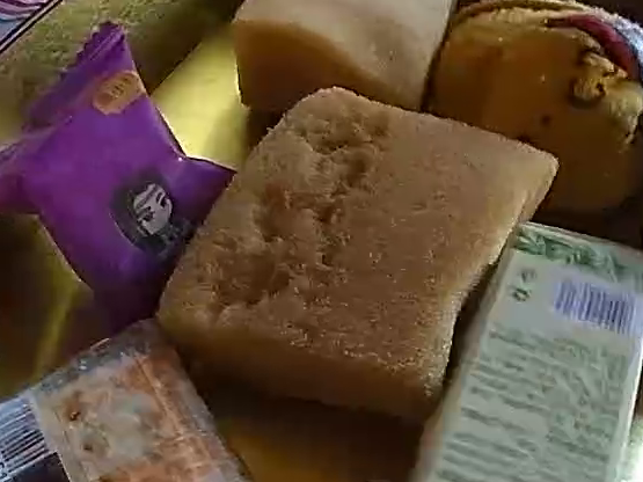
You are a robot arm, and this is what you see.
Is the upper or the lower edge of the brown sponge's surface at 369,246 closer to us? Lower.
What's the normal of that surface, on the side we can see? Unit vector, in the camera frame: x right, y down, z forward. x=-0.13, y=-0.58, z=-0.80
